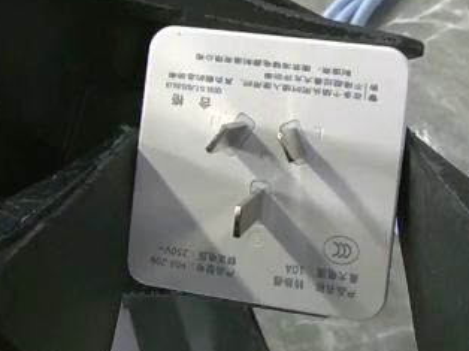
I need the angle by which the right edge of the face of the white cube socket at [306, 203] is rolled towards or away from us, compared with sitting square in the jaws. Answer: 9 deg towards.
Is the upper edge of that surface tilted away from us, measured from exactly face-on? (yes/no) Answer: No.
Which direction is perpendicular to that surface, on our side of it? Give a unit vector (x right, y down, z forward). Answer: x=-0.25, y=0.12, z=-0.96
